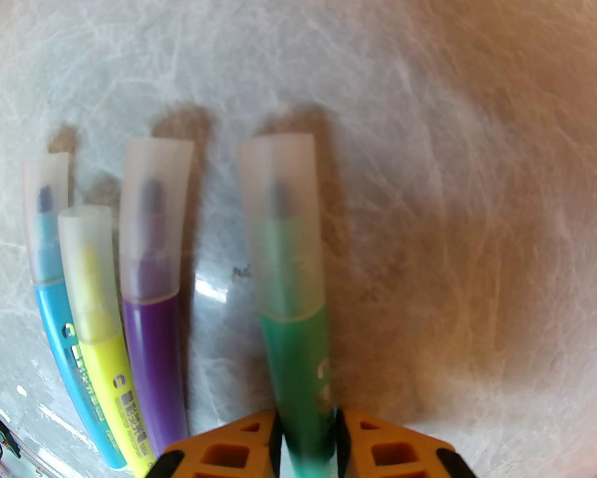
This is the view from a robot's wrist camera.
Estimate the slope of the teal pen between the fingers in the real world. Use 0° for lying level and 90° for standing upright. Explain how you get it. Ends: upper 272,134; lower 317,477
Axis, lower to upper (right, down, forward): (-0.11, -0.97, -0.23)
Up: (-0.05, 0.28, -0.96)
Result: 2°
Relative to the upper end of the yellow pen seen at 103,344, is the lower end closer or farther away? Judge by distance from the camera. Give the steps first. Ends: lower 148,476; upper 86,205
Axis, upper to lower (right, down, forward): (-0.10, 0.97, 0.23)
Result: Farther away
